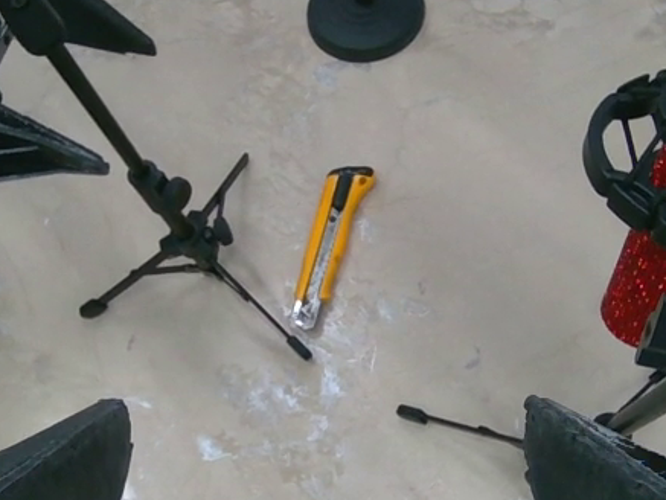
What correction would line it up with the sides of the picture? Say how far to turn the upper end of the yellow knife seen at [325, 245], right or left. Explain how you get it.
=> Ends: upper [349, 160]; lower [302, 328]
Result: turn it 16 deg left
